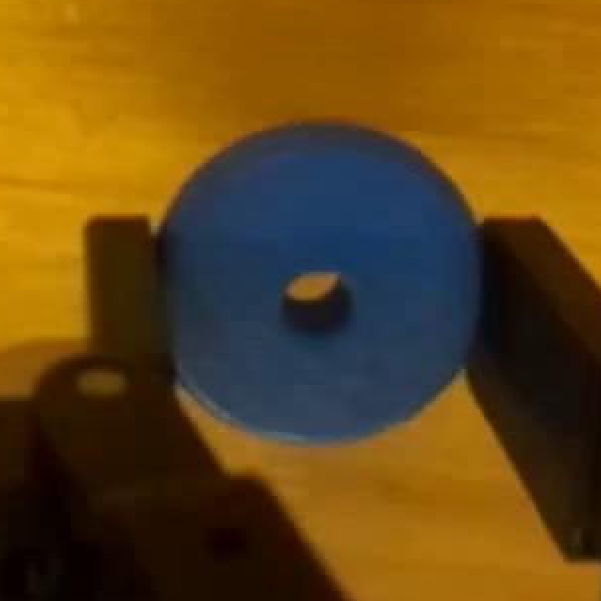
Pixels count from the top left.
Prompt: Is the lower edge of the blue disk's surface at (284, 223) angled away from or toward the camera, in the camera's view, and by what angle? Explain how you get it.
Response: Normal (right, down, forward): (0.10, 0.16, -0.98)
Result: 6° away.

